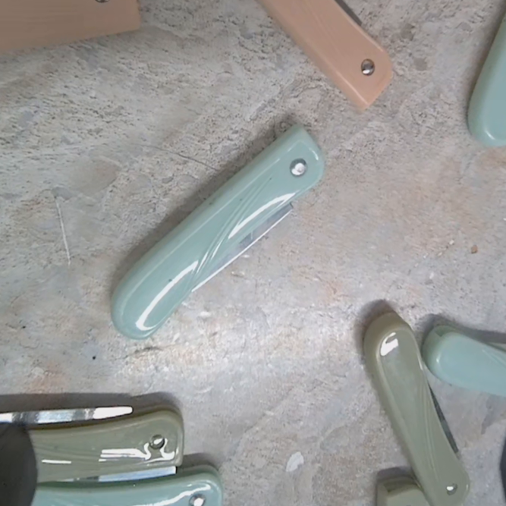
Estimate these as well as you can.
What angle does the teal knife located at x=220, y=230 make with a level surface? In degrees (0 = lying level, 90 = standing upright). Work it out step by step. Ends: right x=316, y=143; left x=115, y=326
Axis, left to right (right, down, forward): (0.76, -0.65, -0.03)
Up: (0.20, 0.35, -0.92)
Result: 2°
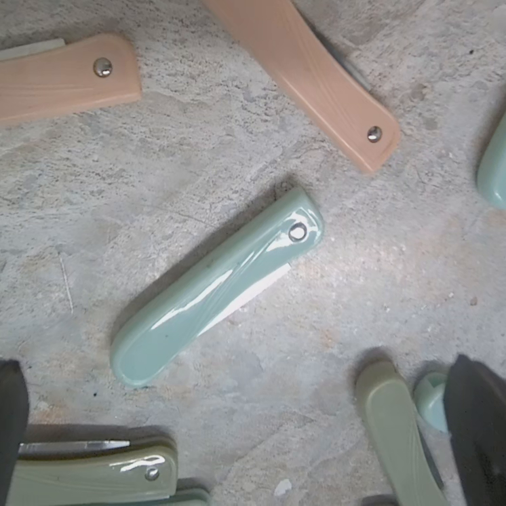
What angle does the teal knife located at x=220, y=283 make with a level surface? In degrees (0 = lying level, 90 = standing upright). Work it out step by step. Ends: left x=112, y=368; right x=317, y=208
Axis, right to left (right, down, forward): (-0.81, 0.57, 0.13)
Up: (0.17, 0.49, -0.85)
Result: 1°
